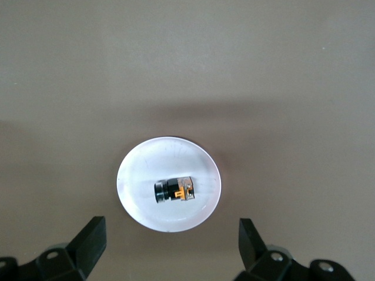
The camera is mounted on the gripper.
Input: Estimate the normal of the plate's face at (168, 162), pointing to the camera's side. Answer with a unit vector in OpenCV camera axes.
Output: (-0.02, 0.24, -0.97)
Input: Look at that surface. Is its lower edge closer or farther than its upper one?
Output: farther
